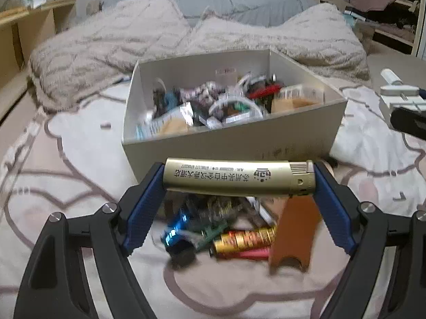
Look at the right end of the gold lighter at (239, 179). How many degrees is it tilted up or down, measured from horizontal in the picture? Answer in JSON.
{"direction": "down", "degrees": 2}

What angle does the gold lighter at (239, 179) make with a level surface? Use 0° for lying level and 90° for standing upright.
3 degrees

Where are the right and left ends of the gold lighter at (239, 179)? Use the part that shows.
(315, 178) and (163, 173)

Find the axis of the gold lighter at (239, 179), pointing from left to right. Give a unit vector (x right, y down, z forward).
(0.98, 0.05, -0.17)

